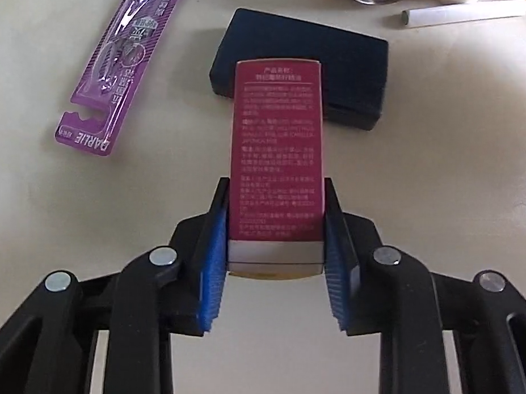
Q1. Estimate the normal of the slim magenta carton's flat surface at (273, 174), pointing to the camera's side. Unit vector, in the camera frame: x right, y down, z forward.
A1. (-0.06, -0.07, -1.00)

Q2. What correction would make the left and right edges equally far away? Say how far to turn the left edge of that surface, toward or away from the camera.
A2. turn it toward the camera by 2°

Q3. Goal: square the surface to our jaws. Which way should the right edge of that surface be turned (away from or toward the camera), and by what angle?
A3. turn it away from the camera by 2°

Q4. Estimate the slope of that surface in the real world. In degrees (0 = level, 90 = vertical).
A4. 5°

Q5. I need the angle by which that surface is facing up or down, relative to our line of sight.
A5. up by 8°

